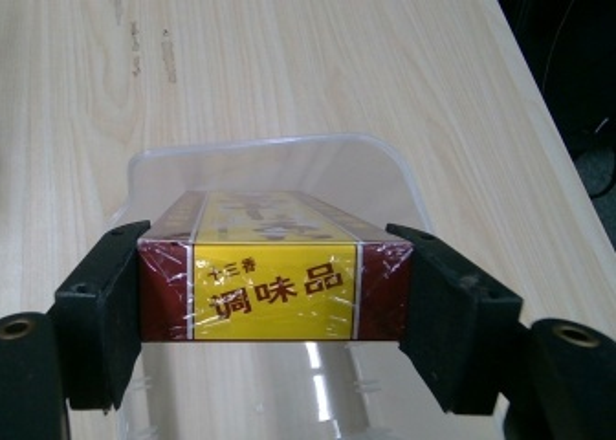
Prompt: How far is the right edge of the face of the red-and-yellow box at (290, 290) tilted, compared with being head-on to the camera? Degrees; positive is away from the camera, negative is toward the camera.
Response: 12

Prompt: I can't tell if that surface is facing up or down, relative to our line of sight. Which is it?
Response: down

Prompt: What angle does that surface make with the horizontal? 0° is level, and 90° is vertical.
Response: 30 deg

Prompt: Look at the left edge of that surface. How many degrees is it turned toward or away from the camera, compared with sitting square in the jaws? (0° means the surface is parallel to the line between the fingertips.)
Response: toward by 2 deg

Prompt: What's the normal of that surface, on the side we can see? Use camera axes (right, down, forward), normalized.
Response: [0.23, 0.16, -0.96]

